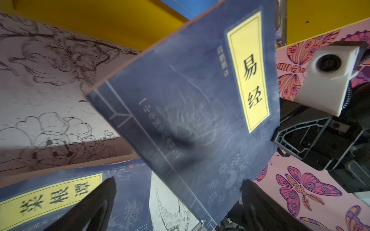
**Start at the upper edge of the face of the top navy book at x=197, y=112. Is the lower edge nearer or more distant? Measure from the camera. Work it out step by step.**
Normal (right, down, forward): x=0.51, y=0.33, z=-0.79
Result: More distant.

